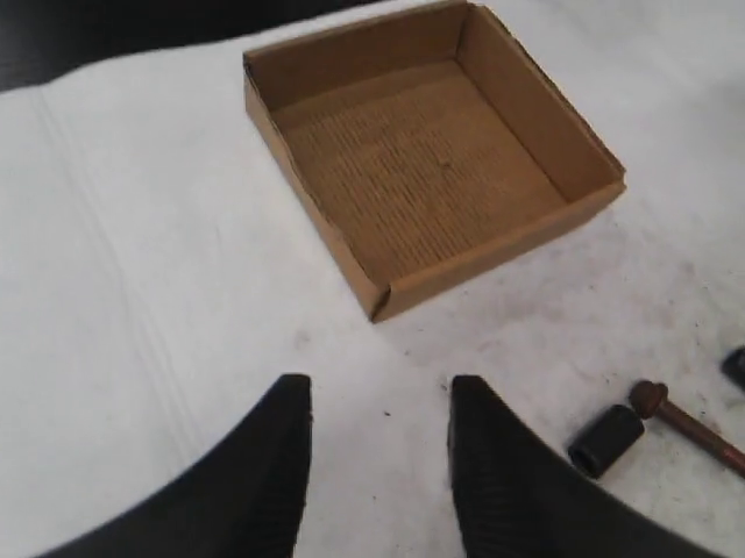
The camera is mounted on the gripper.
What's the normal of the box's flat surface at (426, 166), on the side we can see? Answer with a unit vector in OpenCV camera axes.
[0.19, -0.44, -0.88]
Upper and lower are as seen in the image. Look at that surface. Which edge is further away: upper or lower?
Upper
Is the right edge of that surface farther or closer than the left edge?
Farther
